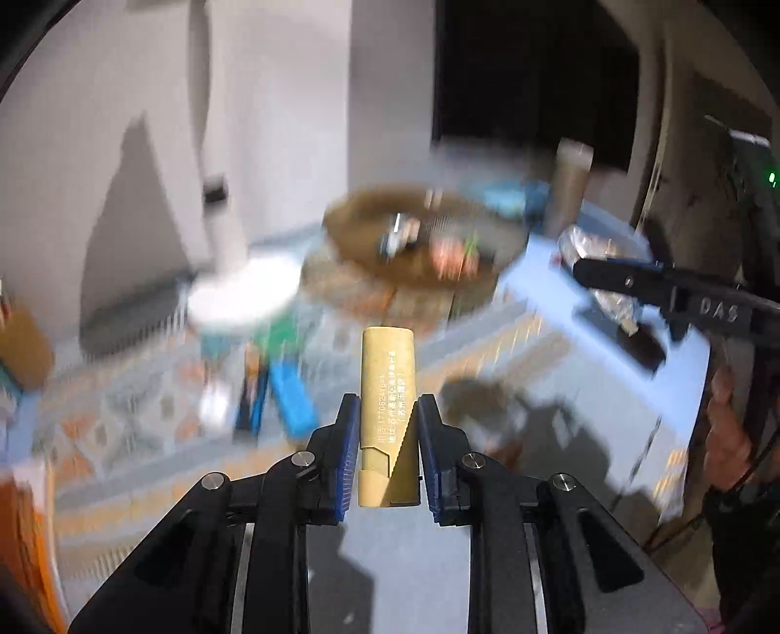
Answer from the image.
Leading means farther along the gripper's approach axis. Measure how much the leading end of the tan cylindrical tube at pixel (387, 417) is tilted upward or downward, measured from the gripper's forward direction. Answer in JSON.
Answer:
{"direction": "up", "degrees": 42}
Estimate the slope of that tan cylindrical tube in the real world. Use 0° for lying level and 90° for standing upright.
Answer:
14 degrees
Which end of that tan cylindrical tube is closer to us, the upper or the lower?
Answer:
the lower end
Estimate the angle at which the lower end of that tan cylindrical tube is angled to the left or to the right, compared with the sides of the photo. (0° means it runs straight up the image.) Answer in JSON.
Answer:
{"direction": "left", "degrees": 1}
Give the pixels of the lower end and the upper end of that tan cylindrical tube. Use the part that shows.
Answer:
(385, 507) and (389, 326)
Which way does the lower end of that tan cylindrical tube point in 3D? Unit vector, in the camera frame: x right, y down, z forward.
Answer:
(-0.01, 0.82, -0.57)
